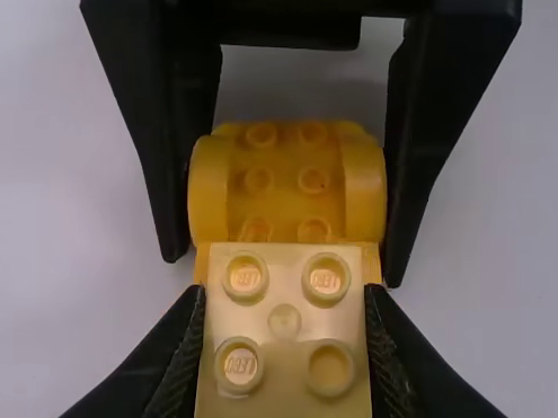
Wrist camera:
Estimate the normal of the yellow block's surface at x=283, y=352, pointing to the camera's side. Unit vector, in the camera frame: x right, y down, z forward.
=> [0.00, -0.36, -0.93]
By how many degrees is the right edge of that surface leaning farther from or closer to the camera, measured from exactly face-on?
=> Farther from the camera by 1 degree
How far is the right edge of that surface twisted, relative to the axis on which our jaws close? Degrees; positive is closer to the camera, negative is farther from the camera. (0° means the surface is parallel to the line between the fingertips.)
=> 0
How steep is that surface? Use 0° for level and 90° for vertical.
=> 4 degrees
